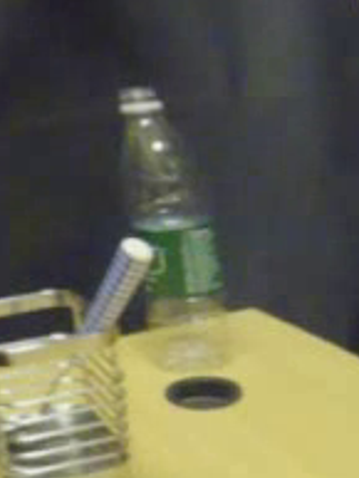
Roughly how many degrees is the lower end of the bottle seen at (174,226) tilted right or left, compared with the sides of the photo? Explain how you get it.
Ends: lower (197,369); upper (133,87)
Result: 13° right
